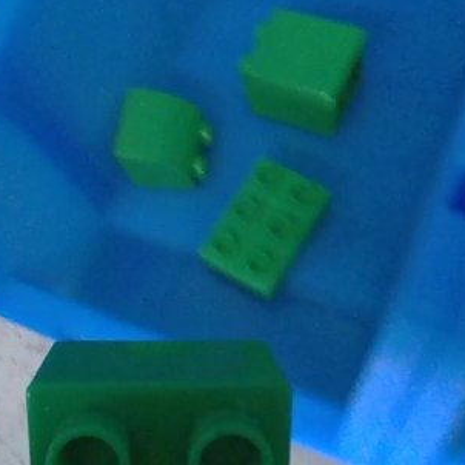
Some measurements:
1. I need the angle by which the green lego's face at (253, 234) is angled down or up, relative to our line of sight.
up by 15°
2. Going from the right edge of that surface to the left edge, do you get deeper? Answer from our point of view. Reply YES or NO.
YES
